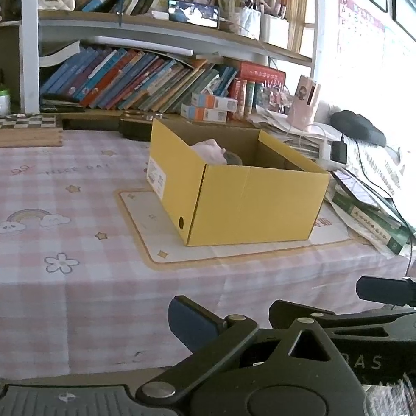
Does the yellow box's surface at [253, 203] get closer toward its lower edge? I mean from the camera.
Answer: no
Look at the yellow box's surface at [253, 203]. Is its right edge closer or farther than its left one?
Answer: farther
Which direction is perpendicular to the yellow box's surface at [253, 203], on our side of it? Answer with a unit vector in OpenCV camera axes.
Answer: (0.41, 0.50, -0.76)
